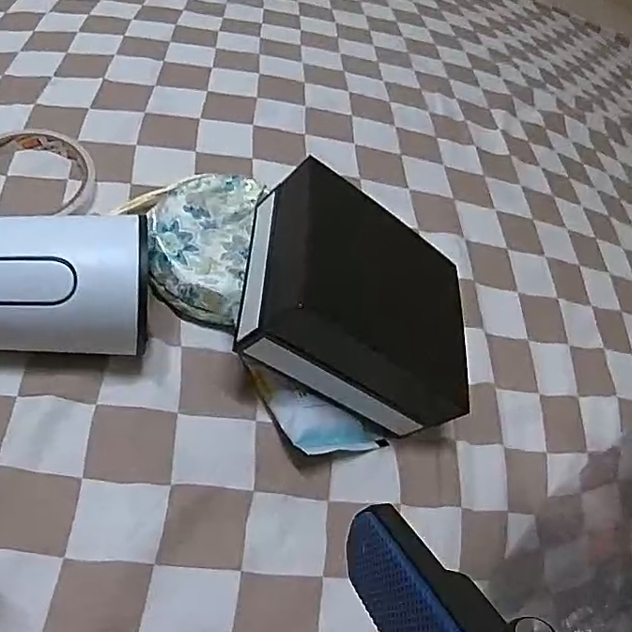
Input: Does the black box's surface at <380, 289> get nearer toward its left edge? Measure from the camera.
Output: yep
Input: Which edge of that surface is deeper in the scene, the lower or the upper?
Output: upper
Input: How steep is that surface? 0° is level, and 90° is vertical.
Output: 20°
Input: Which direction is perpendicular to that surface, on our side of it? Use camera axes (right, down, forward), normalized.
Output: (0.61, -0.38, -0.70)
